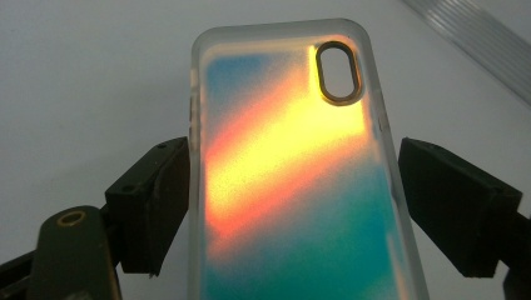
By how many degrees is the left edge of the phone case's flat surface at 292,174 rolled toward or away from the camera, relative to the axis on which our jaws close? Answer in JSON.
{"direction": "away", "degrees": 1}
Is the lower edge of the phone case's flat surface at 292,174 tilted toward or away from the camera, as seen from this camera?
Toward.
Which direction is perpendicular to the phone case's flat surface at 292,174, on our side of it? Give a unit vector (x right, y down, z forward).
(-0.02, -0.32, -0.95)
